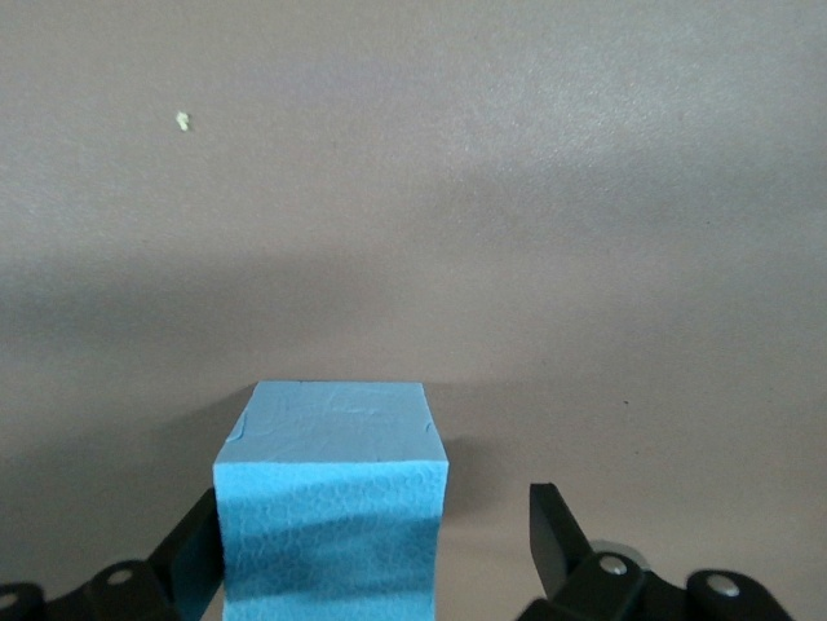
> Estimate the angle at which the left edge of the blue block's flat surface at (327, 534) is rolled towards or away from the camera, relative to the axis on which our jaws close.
towards the camera by 6 degrees
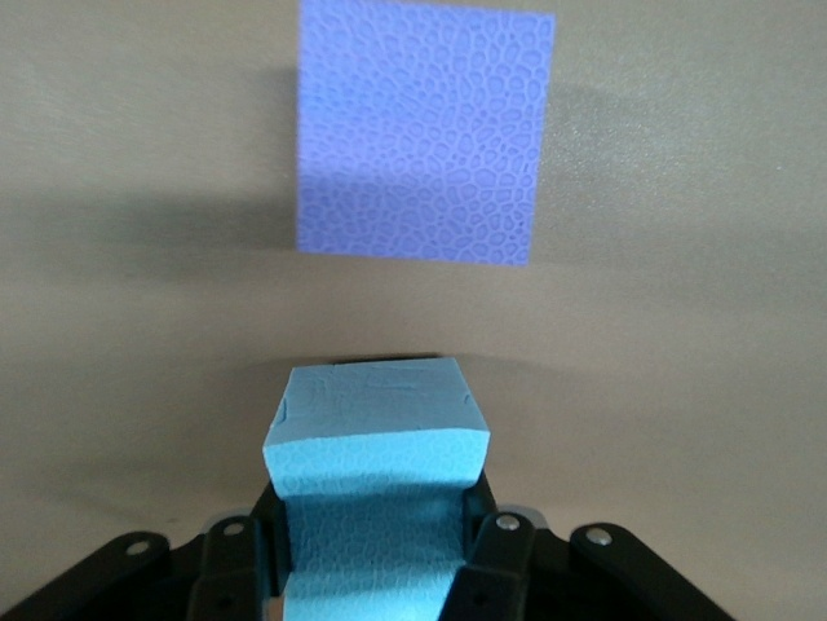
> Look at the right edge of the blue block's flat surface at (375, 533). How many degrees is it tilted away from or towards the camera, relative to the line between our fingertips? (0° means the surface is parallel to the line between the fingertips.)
away from the camera by 5 degrees
